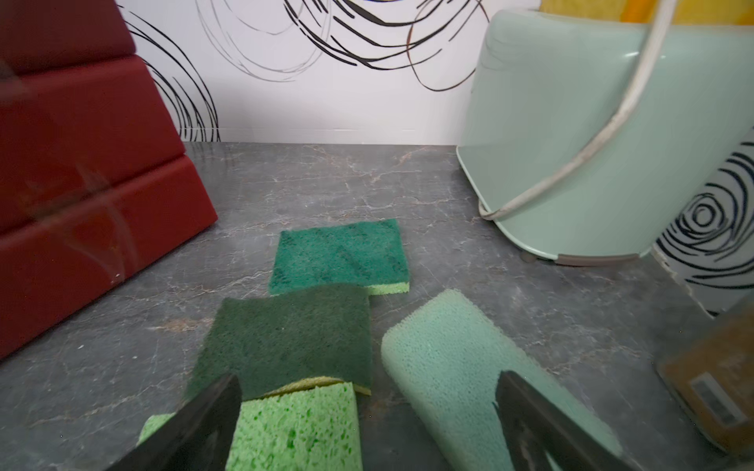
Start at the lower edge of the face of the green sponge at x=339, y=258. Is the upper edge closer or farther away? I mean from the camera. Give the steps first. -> Normal (right, down, forward): (-0.01, -0.73, -0.68)
Result: Farther away
